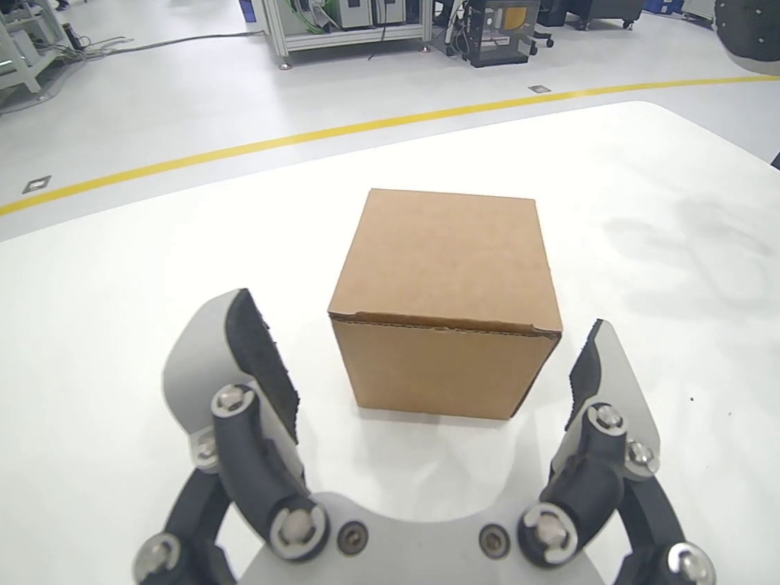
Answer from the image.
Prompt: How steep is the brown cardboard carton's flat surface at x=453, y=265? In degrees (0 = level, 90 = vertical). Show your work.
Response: Normal (right, down, forward): (-0.07, -0.65, -0.76)
Up: (-0.07, -0.66, -0.75)
Result: 1°

